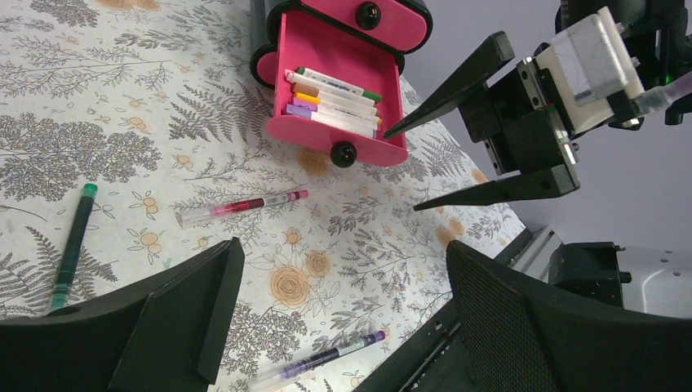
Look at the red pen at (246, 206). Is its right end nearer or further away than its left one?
Further away

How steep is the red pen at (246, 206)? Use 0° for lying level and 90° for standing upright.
1°

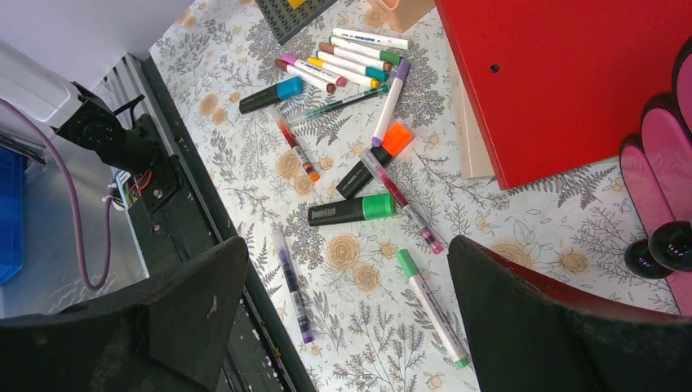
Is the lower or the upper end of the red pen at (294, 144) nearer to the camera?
The lower end

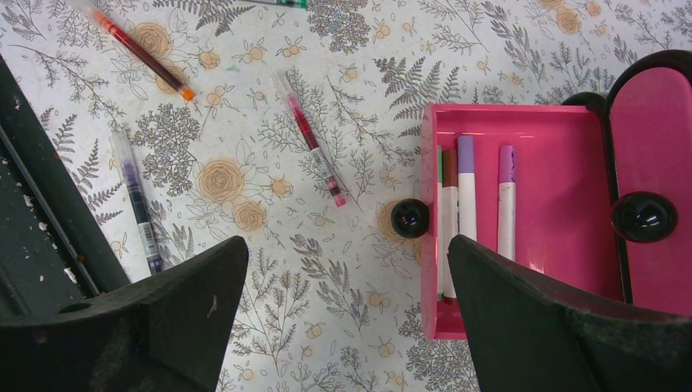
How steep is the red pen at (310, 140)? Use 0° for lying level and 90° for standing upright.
0°

